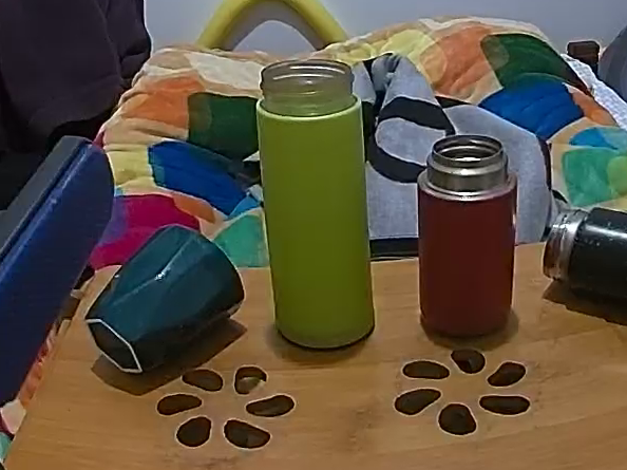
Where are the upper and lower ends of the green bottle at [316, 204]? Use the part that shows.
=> [307, 59] and [327, 348]
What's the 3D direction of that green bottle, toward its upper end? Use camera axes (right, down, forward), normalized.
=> (-0.06, -0.88, -0.47)
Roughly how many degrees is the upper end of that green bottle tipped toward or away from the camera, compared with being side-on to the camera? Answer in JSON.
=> {"direction": "toward", "degrees": 27}
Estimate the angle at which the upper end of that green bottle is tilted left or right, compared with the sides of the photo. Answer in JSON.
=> {"direction": "left", "degrees": 4}
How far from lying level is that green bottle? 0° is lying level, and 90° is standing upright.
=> 88°
